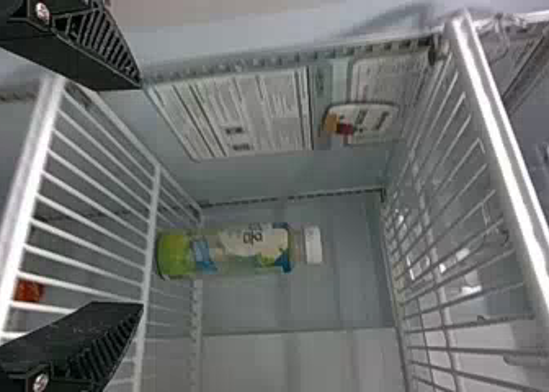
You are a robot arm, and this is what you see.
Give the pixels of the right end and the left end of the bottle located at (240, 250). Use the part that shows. (320, 243) and (156, 258)
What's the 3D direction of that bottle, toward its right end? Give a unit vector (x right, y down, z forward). x=0.99, y=-0.10, z=-0.05
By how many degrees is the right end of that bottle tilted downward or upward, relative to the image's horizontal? up by 5°
